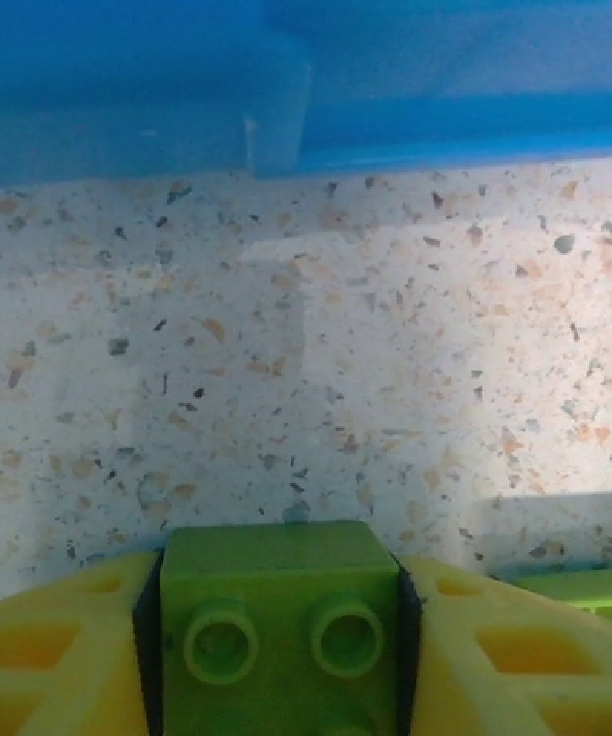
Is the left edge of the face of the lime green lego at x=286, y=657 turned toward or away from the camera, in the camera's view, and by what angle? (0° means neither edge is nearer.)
6° toward
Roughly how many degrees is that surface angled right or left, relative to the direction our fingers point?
5° right
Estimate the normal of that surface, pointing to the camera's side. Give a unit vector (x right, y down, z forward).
[0.12, 0.01, -0.99]
